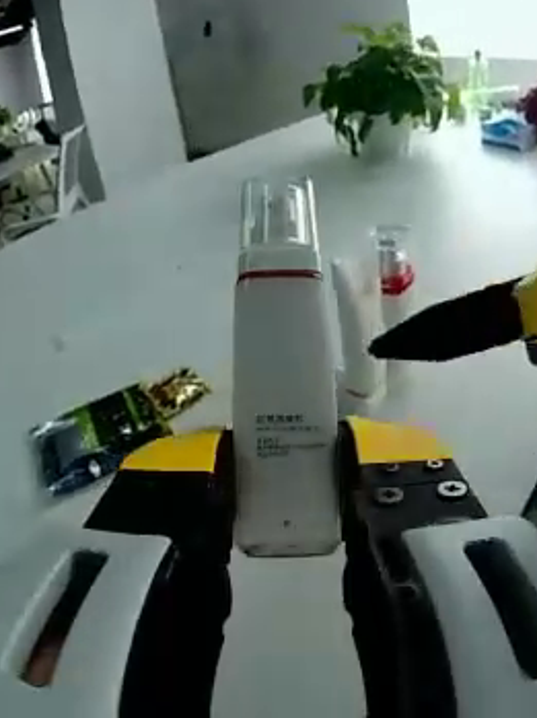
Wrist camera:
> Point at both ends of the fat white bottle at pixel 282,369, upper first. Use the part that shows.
275,179 and 289,556
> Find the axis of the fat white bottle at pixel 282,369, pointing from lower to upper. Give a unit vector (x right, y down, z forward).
(-0.02, -0.94, 0.35)
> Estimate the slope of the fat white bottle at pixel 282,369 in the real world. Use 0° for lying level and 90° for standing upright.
27 degrees.
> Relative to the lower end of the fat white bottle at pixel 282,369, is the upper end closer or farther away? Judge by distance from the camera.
Farther away.
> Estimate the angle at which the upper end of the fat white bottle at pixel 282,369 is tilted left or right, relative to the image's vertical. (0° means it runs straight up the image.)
2 degrees left.
